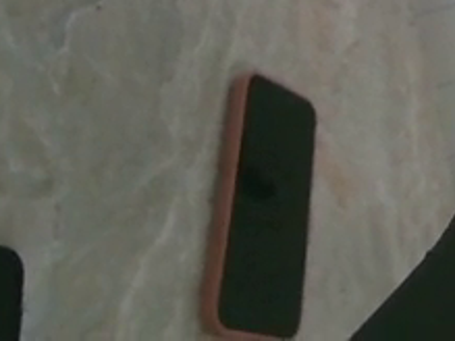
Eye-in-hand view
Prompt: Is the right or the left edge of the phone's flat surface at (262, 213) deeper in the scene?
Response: the right edge

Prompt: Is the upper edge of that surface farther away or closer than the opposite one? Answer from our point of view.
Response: farther away

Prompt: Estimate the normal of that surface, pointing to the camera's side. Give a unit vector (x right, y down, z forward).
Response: [0.74, -0.18, -0.65]

